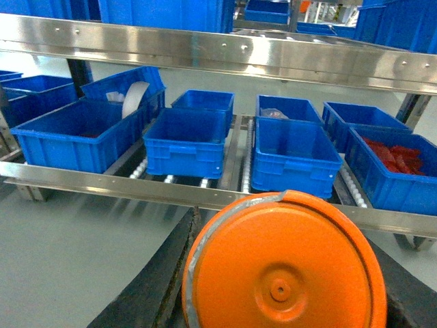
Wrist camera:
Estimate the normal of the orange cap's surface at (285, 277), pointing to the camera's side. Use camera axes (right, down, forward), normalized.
x=-0.09, y=-0.10, z=-0.99
